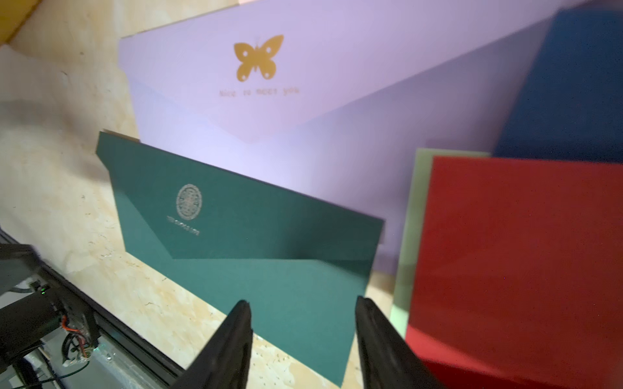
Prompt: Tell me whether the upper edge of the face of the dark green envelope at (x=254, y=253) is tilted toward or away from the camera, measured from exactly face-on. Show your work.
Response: Normal (right, down, forward): x=-0.40, y=0.30, z=-0.87
Result: toward

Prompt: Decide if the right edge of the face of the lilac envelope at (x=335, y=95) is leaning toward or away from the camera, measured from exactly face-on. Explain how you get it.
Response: Normal (right, down, forward): x=-0.40, y=0.30, z=-0.87
Result: toward

